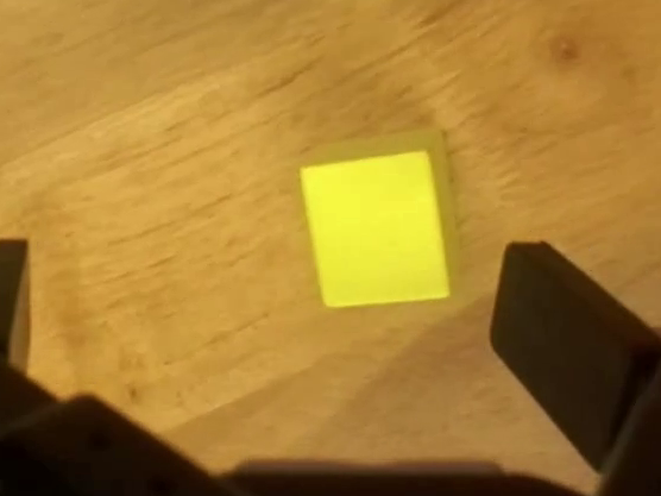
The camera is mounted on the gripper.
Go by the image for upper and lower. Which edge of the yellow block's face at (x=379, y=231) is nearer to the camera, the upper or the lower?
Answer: Upper
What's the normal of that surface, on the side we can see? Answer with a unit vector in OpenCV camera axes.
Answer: x=-0.04, y=0.27, z=-0.96
